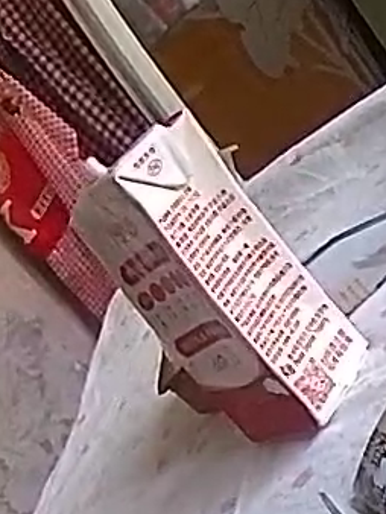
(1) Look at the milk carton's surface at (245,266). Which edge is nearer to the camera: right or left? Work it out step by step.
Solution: Normal (right, down, forward): x=0.44, y=-0.19, z=-0.88
Result: left
